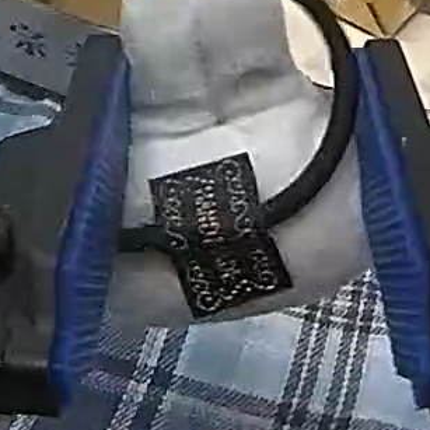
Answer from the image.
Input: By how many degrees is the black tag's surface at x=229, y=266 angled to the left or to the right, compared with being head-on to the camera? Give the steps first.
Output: Normal (right, down, forward): (0.01, 0.55, -0.83)
Result: 2° right
